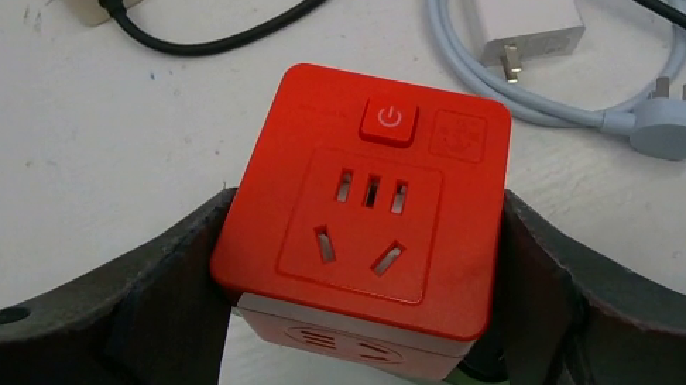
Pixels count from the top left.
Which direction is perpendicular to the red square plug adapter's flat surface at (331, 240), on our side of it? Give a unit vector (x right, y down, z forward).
x=-0.08, y=-0.29, z=-0.95
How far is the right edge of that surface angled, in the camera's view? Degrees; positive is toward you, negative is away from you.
6
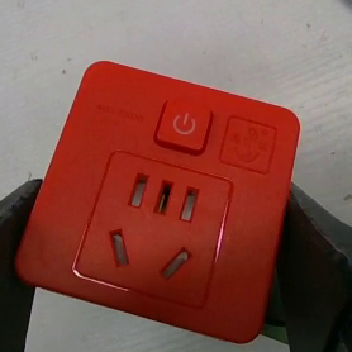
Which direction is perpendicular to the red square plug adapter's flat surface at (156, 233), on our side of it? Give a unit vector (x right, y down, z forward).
x=-0.01, y=-0.20, z=-0.98
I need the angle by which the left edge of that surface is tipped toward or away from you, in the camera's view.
3° away.
